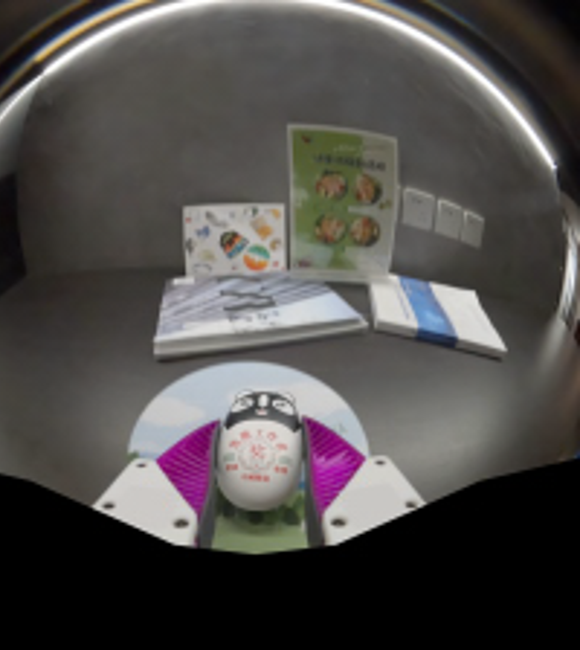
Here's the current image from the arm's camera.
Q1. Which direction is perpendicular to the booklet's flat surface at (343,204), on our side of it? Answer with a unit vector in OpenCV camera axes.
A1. x=0.02, y=0.54, z=-0.84

